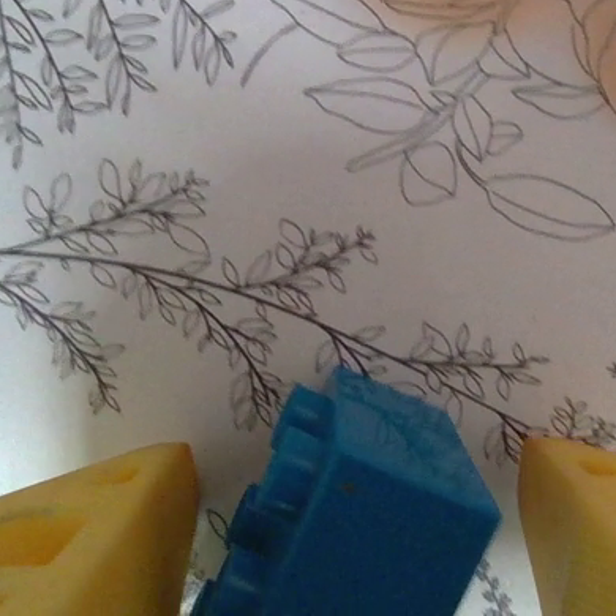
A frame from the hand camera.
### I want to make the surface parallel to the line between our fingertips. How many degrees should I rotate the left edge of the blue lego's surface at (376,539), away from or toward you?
turn it 2 degrees away from me

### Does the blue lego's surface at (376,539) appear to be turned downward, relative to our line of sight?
yes

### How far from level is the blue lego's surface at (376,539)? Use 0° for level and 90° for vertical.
1 degree

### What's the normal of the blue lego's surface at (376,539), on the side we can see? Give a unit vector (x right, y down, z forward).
[-0.04, 0.20, -0.98]

